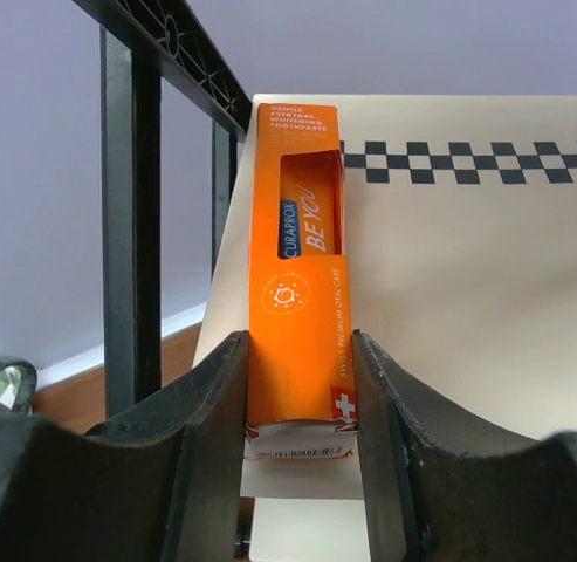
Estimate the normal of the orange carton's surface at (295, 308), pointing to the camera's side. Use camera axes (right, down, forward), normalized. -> [-0.02, -0.58, -0.81]
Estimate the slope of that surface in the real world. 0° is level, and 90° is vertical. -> 4°
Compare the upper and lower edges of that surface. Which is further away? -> the upper edge
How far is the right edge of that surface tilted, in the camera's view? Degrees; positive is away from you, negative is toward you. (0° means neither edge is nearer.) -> -1
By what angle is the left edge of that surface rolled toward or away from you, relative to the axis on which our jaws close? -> toward me by 1°
